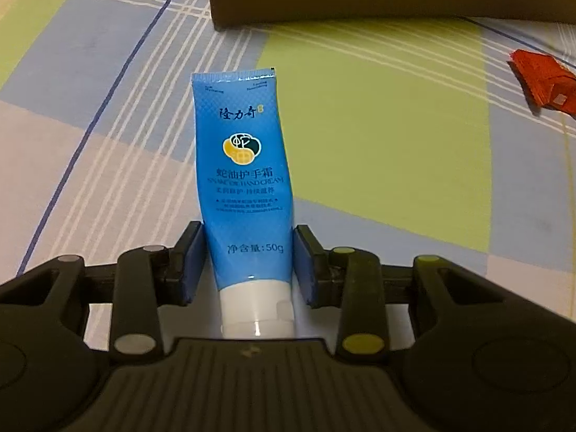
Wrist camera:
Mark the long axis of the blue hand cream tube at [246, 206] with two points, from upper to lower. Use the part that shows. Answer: [235, 70] and [259, 340]
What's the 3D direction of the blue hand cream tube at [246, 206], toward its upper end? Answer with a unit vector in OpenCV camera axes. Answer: [-0.12, -0.96, 0.25]
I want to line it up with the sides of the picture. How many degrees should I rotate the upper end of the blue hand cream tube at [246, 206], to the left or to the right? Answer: Turn it 5° to the right
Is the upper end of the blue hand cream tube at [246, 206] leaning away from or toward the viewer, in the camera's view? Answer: Away from the viewer
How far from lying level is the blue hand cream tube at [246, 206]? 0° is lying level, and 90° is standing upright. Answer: 1°
